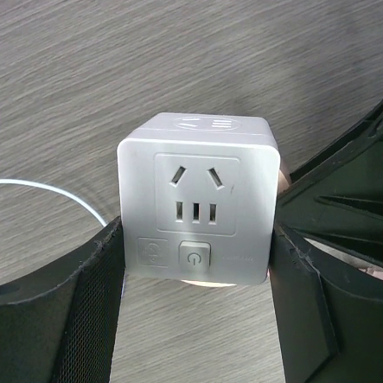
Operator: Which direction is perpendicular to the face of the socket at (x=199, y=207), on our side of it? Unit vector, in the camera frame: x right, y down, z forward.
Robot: (-0.14, 0.26, -0.95)
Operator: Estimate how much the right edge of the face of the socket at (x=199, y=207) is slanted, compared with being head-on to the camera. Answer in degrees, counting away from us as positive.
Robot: -7
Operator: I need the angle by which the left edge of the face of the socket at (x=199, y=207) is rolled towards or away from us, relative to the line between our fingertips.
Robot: 6 degrees away
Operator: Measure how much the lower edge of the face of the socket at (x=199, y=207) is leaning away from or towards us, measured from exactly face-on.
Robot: 18 degrees away
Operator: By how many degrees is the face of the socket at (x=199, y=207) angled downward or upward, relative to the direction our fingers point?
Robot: 36 degrees up
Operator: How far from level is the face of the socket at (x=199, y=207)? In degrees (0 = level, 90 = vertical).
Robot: 15 degrees
